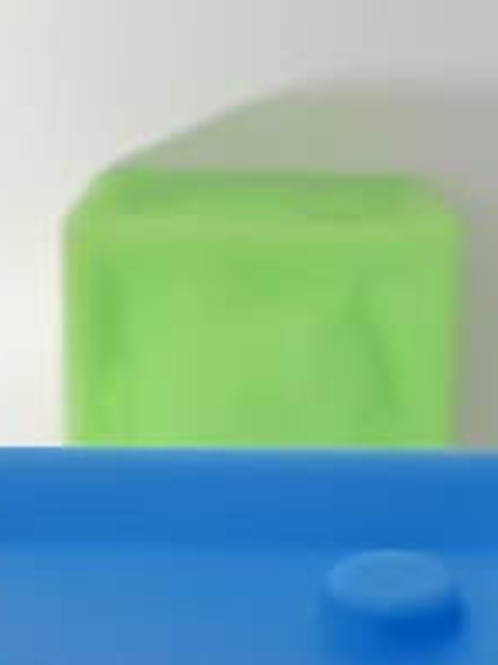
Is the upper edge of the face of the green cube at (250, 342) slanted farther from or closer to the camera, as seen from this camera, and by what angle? closer to the camera by 12 degrees
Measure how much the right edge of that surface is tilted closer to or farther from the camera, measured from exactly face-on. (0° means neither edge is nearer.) closer to the camera by 1 degree
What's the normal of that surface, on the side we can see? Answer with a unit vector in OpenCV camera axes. [-0.02, 0.19, -0.98]
